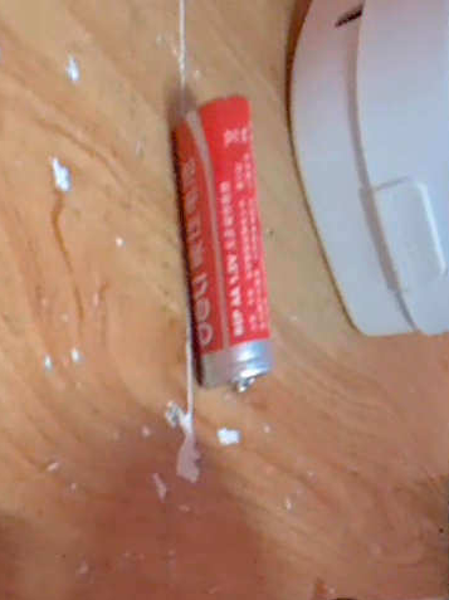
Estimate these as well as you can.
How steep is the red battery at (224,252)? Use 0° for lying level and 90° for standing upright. 1°
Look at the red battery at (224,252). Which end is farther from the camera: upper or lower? Upper
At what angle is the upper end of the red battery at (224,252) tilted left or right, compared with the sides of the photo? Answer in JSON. {"direction": "left", "degrees": 5}
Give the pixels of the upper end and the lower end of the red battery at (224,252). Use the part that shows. (211,101) and (236,389)
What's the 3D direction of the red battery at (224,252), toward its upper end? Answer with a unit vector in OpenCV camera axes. x=-0.17, y=-0.97, z=0.14
